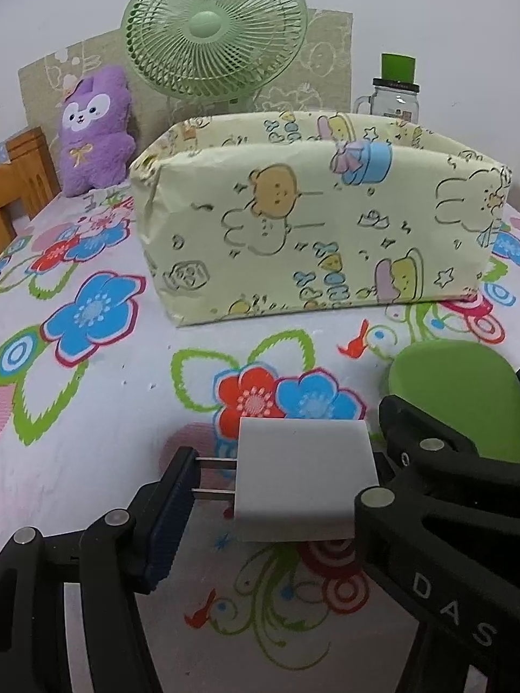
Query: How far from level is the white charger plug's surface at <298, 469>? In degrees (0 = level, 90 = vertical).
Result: 4°
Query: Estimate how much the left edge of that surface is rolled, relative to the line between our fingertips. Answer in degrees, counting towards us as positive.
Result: 1
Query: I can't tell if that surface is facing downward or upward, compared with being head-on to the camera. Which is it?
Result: upward
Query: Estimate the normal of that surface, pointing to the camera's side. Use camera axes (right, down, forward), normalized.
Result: (-0.01, -0.70, -0.72)
